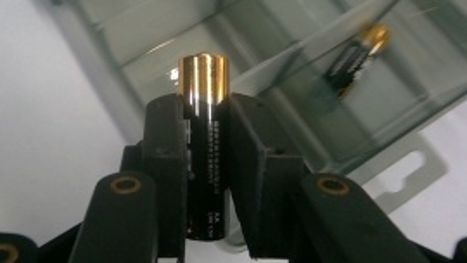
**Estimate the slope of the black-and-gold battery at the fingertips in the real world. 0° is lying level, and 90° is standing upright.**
8 degrees

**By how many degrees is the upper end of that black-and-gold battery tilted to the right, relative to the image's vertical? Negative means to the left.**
-1

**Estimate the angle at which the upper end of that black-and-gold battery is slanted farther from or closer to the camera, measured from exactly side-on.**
4 degrees farther

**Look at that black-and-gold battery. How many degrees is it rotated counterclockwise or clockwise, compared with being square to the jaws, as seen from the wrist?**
0 degrees

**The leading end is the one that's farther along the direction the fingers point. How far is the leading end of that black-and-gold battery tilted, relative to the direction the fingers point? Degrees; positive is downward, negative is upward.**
-63

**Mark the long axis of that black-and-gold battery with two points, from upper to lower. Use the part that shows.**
(x=203, y=54) and (x=206, y=239)

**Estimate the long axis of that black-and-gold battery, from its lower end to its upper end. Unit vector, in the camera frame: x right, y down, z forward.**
(-0.02, -1.00, 0.09)

